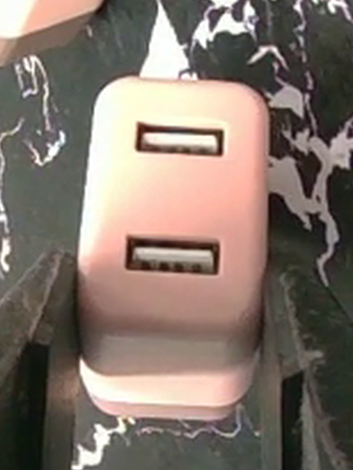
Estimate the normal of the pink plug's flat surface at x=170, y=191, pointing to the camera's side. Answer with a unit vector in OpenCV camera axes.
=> (-0.05, -0.33, -0.94)
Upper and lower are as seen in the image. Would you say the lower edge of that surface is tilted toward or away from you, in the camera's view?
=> toward me
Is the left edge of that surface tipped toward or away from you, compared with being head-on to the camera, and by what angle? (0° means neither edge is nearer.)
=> 4° away from me
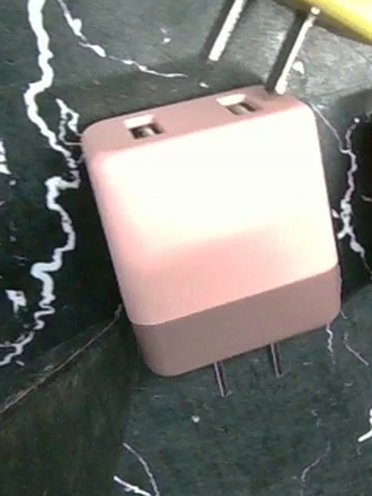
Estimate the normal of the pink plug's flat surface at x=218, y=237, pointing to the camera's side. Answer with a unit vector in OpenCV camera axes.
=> (0.19, 0.38, -0.90)
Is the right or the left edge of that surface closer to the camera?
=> the left edge
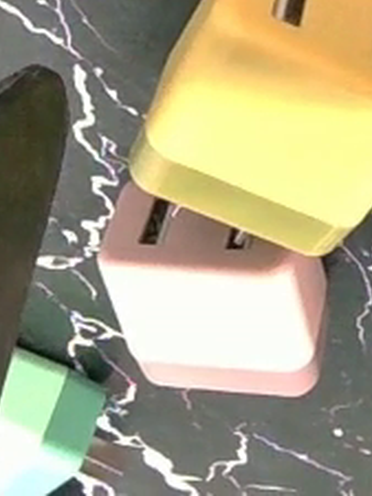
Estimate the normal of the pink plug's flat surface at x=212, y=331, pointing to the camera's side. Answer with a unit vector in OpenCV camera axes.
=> (-0.25, 0.76, -0.60)
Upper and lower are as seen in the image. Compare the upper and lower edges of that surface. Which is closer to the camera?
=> the upper edge
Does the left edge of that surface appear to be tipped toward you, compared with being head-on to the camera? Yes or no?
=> no
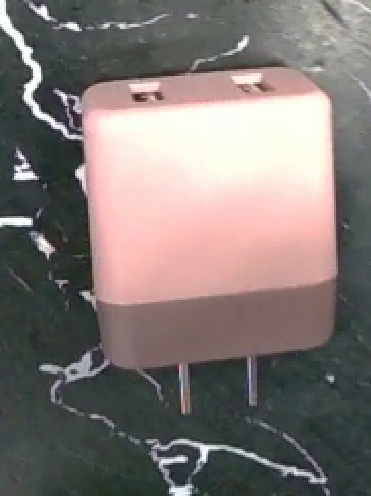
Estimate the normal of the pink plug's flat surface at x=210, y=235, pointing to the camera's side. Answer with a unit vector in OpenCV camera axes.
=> (0.10, 0.36, -0.93)
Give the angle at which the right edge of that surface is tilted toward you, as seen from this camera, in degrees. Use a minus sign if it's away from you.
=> -8
